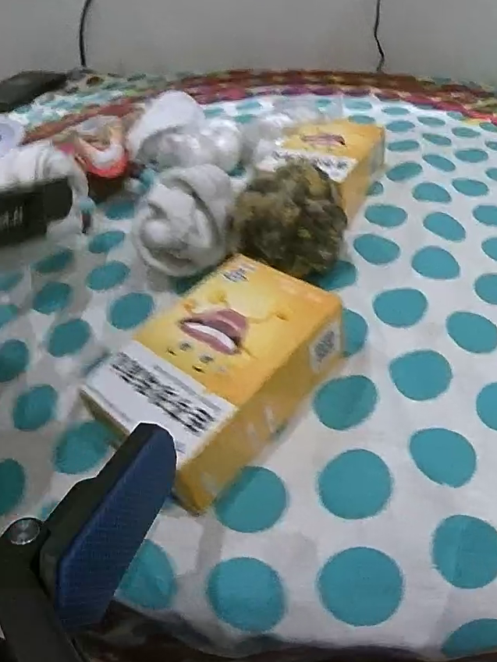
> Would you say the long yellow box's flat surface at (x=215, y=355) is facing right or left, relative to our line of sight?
Left.
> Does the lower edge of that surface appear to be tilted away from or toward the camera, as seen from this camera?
Toward the camera.
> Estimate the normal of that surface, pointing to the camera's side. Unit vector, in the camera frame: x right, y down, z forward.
x=-0.14, y=-0.70, z=-0.70
